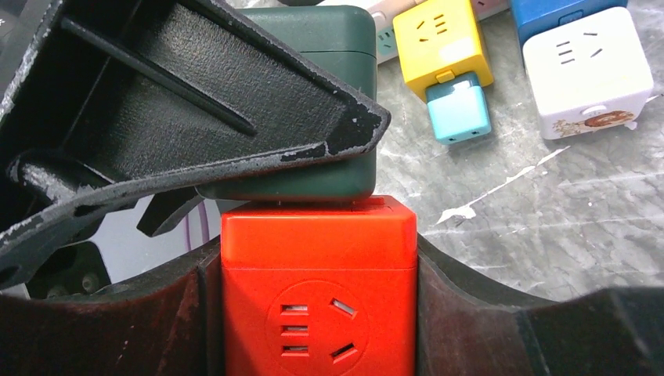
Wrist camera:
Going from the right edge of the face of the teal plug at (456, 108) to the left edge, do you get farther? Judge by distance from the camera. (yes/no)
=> Yes.
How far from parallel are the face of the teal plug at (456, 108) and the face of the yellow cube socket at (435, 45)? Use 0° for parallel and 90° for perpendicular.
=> 3 degrees.
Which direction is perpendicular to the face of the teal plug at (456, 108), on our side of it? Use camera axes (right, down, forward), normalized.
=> (-0.53, -0.03, -0.85)
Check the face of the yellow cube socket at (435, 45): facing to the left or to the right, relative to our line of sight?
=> Left.
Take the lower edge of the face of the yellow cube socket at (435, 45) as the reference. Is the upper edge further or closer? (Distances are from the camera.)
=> Further.
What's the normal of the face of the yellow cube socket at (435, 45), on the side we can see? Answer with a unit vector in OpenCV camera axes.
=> (-0.54, -0.07, -0.84)
